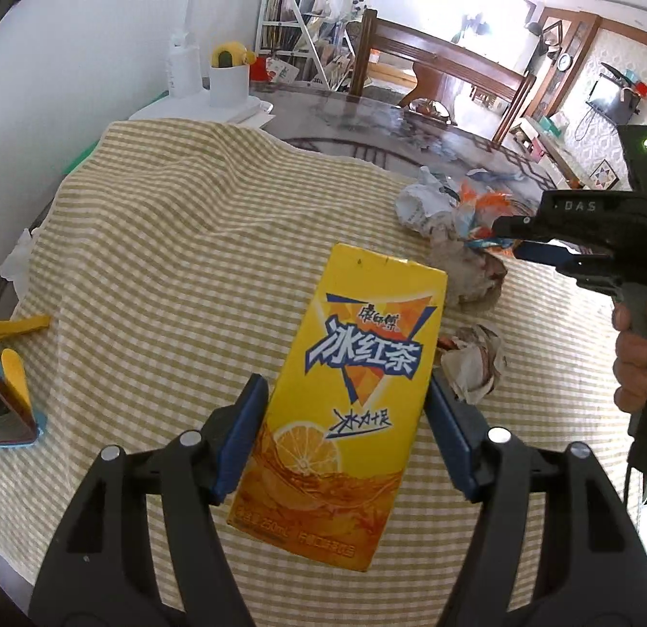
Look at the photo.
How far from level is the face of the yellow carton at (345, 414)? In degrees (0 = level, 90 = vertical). 12 degrees
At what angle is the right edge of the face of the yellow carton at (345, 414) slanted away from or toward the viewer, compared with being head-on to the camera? 0 degrees
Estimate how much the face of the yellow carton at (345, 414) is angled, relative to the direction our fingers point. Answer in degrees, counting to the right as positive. 0
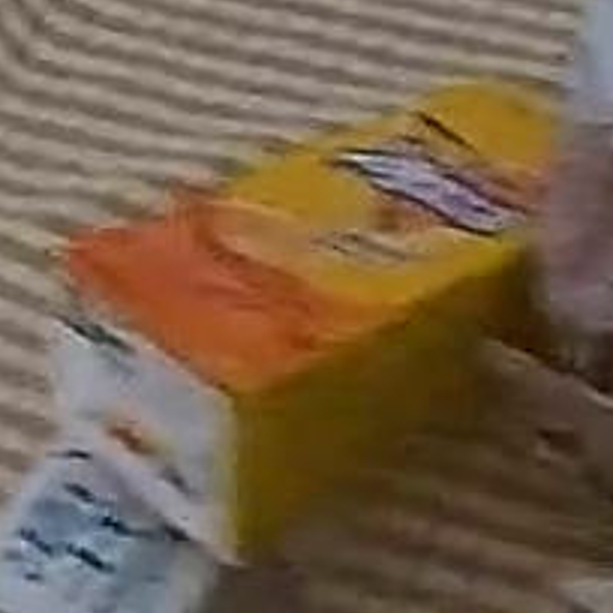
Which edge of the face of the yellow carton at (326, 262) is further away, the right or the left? The right edge
